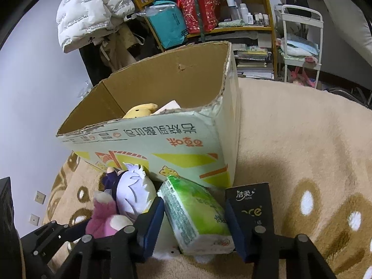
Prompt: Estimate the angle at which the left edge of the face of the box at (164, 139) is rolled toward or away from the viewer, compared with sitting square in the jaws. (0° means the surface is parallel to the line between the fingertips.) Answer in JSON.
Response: {"direction": "away", "degrees": 12}

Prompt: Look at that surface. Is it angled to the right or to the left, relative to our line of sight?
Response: Left

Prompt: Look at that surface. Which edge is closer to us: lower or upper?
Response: Upper

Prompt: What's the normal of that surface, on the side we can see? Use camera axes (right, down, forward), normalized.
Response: (-0.24, 0.78, -0.57)

